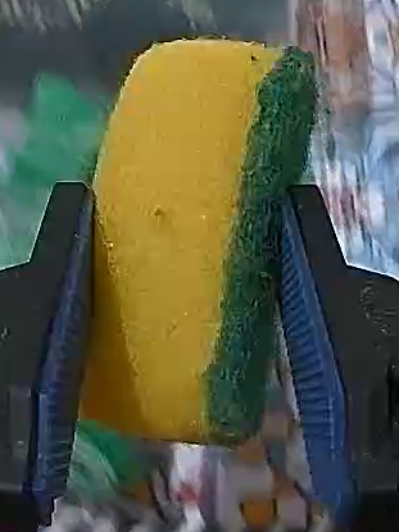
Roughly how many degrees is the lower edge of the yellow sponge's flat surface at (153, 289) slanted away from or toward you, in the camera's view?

toward by 5 deg

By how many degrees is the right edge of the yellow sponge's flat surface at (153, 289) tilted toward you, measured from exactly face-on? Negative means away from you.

20

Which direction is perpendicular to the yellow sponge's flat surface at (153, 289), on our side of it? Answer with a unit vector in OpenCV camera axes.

(-0.29, -0.11, -0.95)

